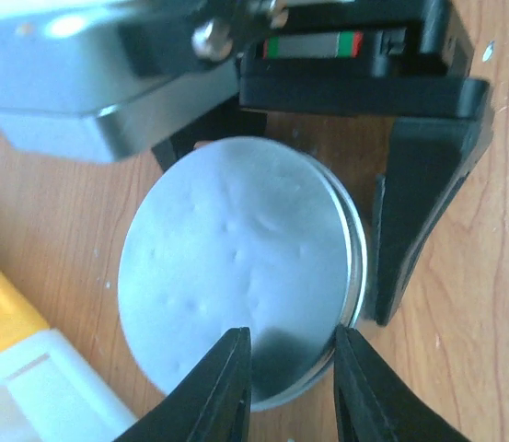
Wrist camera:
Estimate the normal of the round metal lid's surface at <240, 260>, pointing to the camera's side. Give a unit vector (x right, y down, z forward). x=-0.47, y=-0.23, z=-0.85
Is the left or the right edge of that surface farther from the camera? Left
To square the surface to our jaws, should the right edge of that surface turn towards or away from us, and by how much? Turn it away from us by 22°
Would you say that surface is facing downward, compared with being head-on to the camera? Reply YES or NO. NO
